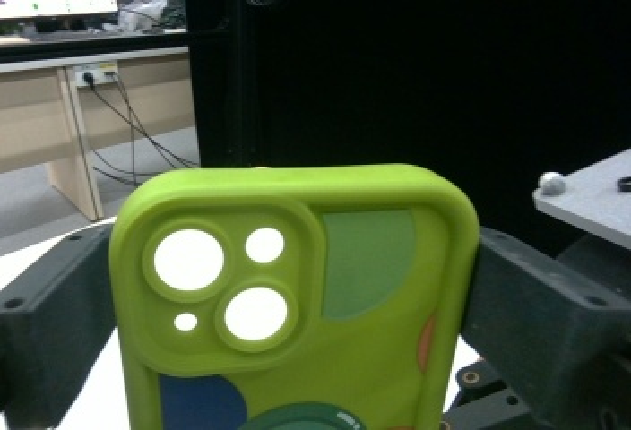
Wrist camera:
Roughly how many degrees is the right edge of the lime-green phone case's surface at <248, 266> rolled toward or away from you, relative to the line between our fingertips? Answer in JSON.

{"direction": "away", "degrees": 6}

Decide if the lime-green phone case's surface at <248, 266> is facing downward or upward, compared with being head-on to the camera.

down

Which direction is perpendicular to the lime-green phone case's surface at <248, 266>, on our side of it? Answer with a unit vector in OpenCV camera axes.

[0.27, 0.28, -0.92]

